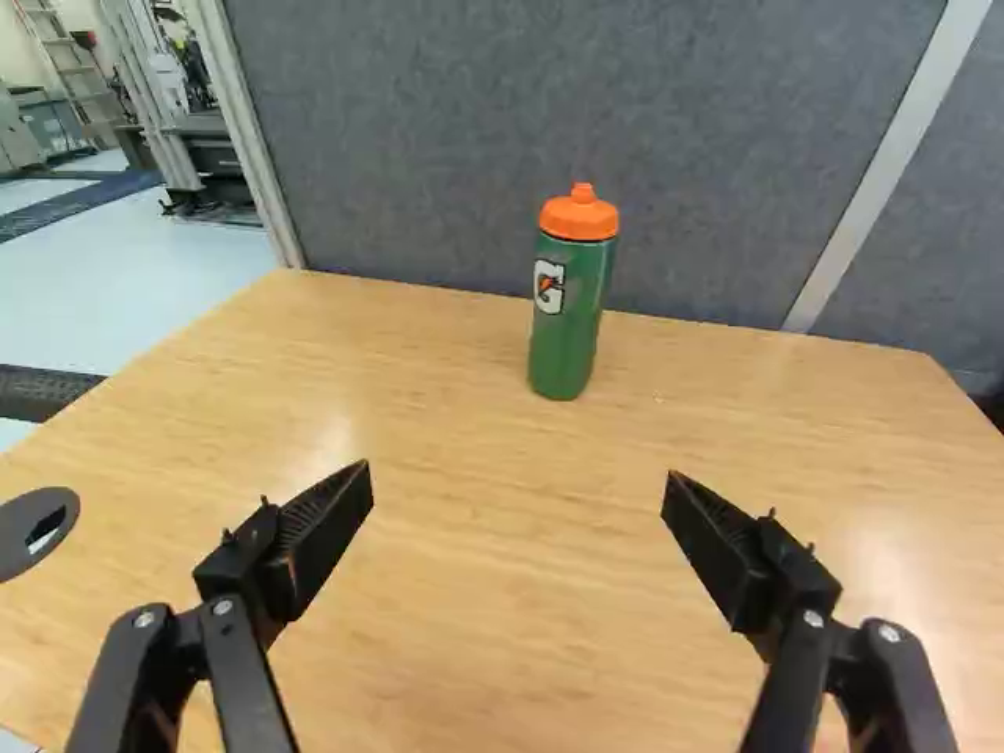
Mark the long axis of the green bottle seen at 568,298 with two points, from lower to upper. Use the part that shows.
554,399 and 584,182
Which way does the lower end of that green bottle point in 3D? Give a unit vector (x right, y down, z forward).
(-0.01, 0.77, 0.63)
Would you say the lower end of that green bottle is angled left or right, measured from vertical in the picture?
Left
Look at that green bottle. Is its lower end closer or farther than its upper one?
Farther
